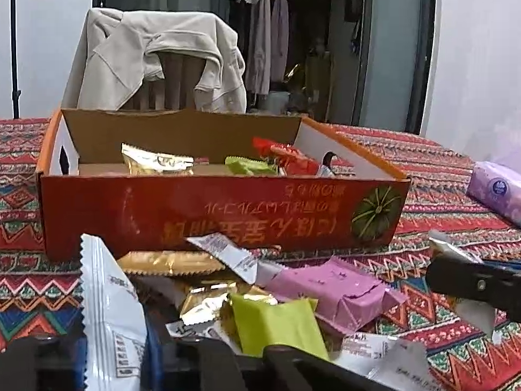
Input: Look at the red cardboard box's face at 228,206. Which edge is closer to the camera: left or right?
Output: left
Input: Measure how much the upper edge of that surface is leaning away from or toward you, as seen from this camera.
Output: 30 degrees toward
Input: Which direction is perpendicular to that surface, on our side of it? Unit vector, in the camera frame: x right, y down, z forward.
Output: (0.38, 0.46, -0.81)
